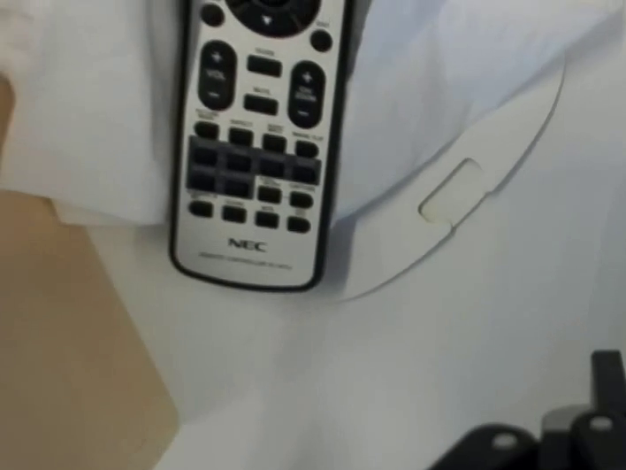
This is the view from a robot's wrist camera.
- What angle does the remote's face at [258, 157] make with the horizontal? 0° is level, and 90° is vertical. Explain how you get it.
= Normal (right, down, forward): (-0.15, 0.14, -0.98)
Up: (-0.11, 0.16, -0.98)
Result: 3°
